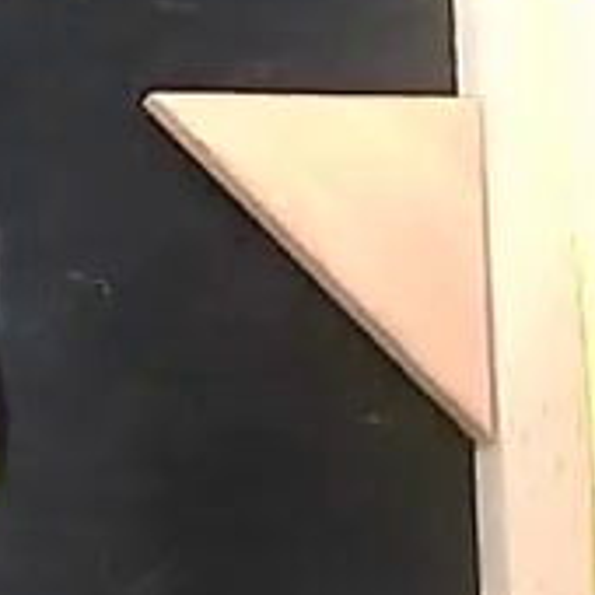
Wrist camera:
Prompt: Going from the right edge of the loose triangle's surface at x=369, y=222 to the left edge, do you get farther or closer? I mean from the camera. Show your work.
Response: Normal (right, down, forward): x=0.22, y=-0.02, z=-0.97
Result: Closer.

